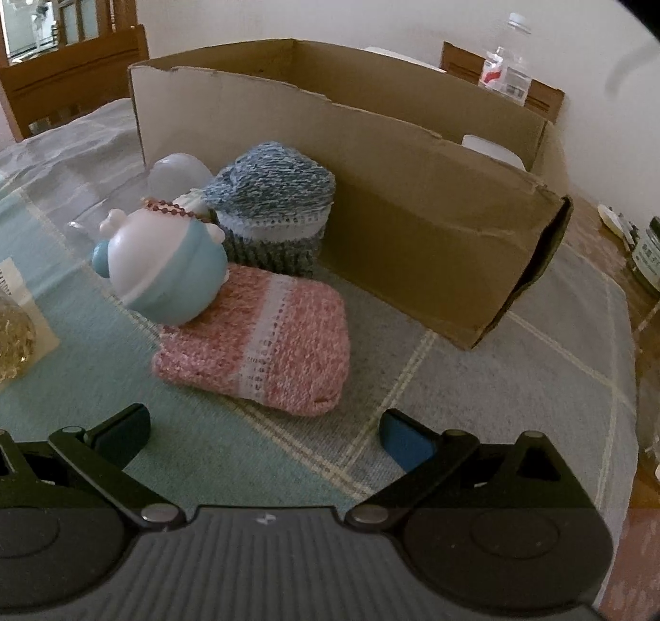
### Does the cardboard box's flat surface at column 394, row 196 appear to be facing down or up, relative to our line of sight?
Down

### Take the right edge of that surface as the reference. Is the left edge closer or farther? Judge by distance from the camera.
Farther

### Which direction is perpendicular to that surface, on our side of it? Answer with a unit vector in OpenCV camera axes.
[-0.53, 0.60, -0.59]

